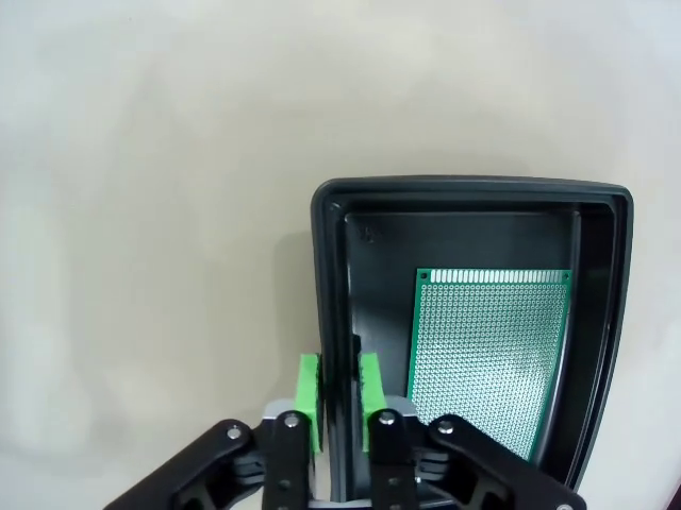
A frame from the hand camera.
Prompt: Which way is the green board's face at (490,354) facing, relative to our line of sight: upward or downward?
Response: down

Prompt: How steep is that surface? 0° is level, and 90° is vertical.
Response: 0°

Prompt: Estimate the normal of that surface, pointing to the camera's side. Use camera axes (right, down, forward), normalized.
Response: x=0.04, y=0.17, z=-0.99

